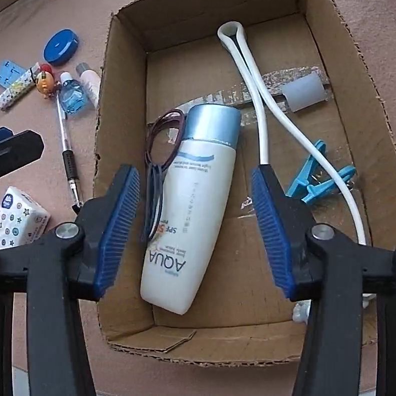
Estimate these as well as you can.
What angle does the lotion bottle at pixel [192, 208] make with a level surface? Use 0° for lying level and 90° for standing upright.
1°
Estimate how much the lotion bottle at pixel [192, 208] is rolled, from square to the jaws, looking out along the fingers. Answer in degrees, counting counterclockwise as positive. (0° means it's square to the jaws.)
-19
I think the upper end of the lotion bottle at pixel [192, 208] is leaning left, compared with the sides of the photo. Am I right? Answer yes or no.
No
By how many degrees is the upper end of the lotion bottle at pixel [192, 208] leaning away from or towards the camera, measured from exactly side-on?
Away from the camera by 6°
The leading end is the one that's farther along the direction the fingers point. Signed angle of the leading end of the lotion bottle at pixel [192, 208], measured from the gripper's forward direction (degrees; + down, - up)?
-49
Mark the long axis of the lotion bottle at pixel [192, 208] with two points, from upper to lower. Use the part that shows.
[218, 104] and [163, 310]
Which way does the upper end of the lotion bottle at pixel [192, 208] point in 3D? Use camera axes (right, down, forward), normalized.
(0.24, -0.96, 0.12)
